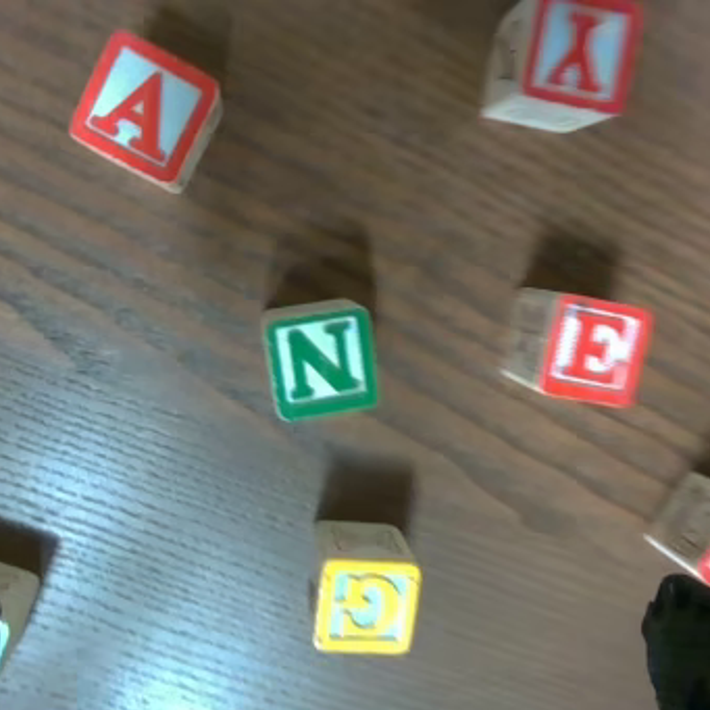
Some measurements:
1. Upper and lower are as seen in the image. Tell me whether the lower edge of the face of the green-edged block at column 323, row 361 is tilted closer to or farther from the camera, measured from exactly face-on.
Farther from the camera
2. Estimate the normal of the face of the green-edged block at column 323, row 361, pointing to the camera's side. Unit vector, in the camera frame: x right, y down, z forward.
[0.14, 0.16, -0.98]
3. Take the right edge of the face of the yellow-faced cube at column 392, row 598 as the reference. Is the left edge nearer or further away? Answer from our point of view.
Nearer
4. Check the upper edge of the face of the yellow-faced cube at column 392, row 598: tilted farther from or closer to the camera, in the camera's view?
Closer to the camera
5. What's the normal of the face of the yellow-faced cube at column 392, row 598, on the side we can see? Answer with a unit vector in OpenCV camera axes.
[0.17, 0.16, -0.97]
